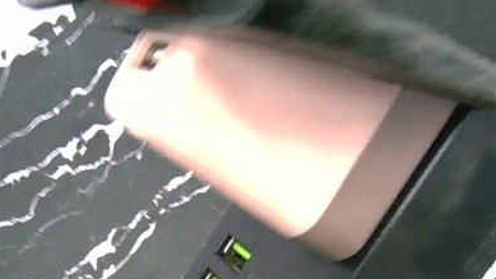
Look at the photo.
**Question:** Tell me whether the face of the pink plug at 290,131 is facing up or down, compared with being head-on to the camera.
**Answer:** Down

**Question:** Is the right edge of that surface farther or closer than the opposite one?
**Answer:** Farther

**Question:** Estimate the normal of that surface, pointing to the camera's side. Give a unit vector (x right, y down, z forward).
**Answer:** (0.38, 0.19, -0.91)

